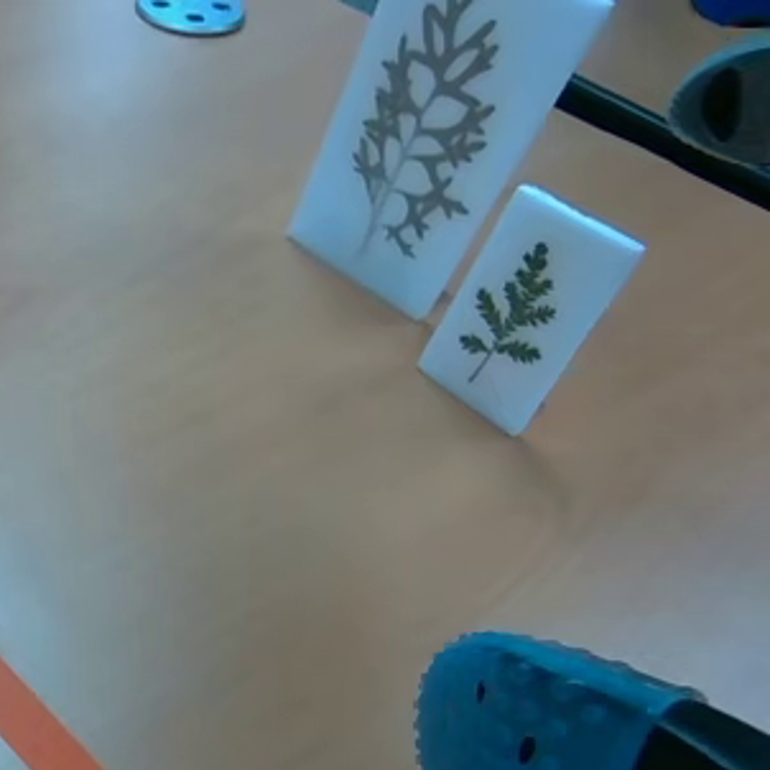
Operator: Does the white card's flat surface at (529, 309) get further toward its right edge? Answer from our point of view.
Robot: No.
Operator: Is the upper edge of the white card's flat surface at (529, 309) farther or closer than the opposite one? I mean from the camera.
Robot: Closer.
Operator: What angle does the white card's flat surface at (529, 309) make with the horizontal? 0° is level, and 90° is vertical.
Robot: 89°.
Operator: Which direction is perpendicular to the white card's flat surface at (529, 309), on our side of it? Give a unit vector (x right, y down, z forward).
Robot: (-0.54, 0.34, -0.77)
